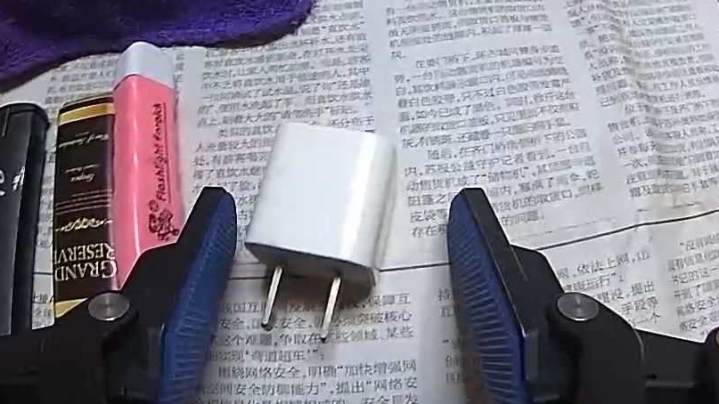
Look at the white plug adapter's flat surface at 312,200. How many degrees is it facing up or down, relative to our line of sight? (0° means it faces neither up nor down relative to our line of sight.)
20° up

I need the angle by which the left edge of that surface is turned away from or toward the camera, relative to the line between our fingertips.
5° away

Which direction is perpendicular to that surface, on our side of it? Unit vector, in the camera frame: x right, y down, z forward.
x=-0.05, y=-0.34, z=-0.94

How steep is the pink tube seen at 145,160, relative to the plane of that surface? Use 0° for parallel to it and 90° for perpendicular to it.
0°

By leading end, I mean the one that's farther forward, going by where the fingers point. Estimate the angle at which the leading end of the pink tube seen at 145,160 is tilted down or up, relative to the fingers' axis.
40° up

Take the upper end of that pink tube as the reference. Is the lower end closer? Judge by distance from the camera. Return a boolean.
true

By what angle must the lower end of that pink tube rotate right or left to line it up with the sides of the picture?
0°

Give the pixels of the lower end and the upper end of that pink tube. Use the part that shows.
148,278 and 149,43

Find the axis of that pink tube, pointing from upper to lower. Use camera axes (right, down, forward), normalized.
x=0.18, y=0.92, z=-0.35

